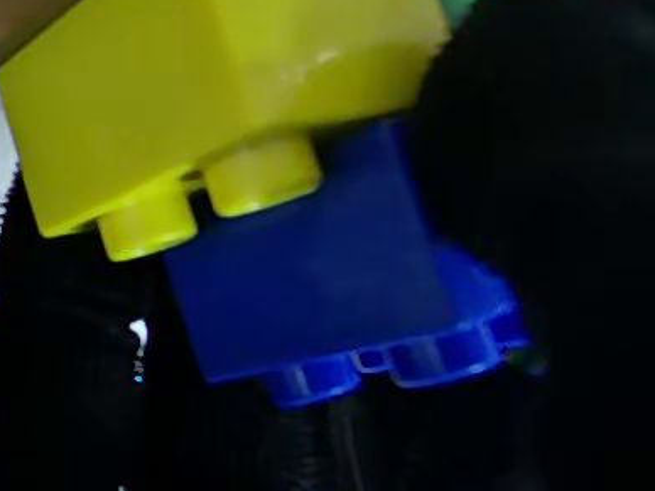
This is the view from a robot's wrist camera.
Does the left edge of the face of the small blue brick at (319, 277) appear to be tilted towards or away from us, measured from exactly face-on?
away

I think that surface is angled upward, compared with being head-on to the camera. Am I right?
nope

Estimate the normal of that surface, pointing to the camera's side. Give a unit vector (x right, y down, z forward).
x=-0.43, y=0.25, z=-0.87

